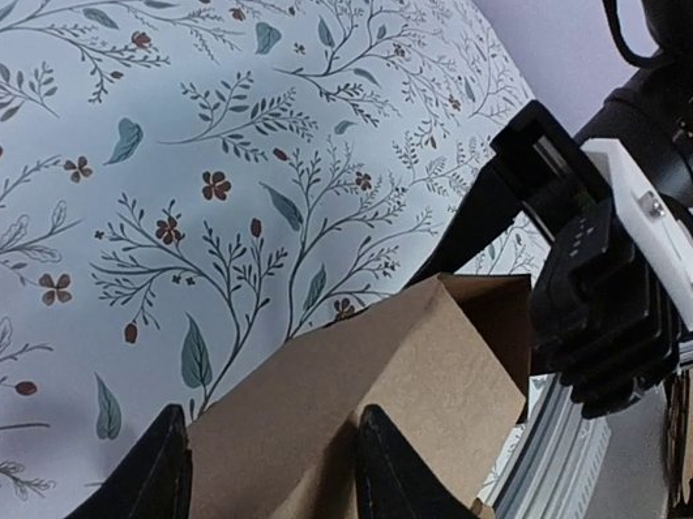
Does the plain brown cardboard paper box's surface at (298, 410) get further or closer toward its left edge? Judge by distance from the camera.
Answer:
Further.
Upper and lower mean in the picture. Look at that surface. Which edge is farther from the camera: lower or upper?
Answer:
Upper.
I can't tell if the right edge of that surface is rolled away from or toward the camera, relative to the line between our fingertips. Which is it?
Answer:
Toward.
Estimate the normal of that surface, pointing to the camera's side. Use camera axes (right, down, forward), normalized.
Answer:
x=-0.60, y=-0.78, z=-0.17
